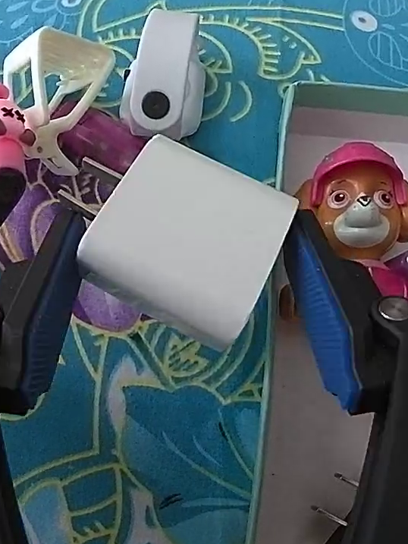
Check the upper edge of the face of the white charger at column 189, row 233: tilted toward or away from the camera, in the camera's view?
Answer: Away from the camera
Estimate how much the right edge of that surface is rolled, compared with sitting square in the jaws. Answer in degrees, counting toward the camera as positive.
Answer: -1
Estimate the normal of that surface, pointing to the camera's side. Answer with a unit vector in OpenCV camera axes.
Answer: (0.07, -0.29, -0.95)
